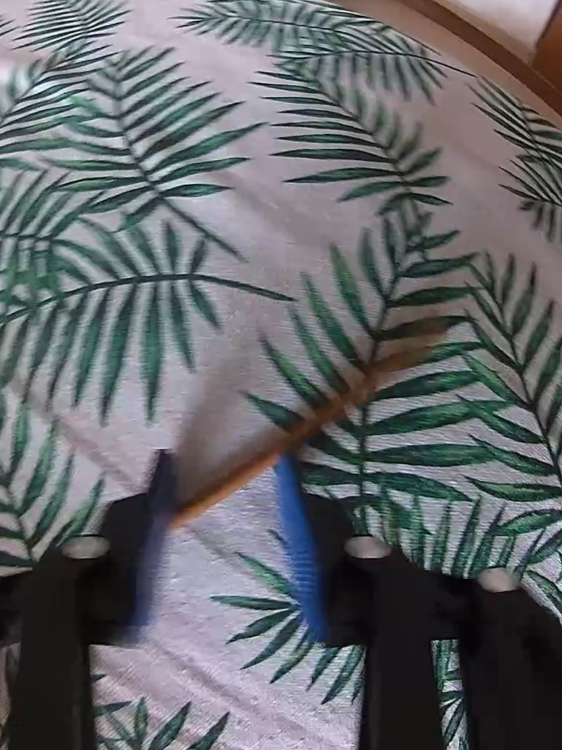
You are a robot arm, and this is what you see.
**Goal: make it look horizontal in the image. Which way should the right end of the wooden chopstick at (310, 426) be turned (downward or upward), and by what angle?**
Turn it down by 36°.

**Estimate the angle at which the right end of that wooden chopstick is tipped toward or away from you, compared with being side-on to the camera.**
Away by 17°.

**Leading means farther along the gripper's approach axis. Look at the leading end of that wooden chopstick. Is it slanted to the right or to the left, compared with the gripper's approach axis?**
Right.

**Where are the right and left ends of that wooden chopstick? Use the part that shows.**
(447, 322) and (167, 522)

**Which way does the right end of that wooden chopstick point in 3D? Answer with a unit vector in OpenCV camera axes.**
(0.80, -0.54, 0.26)

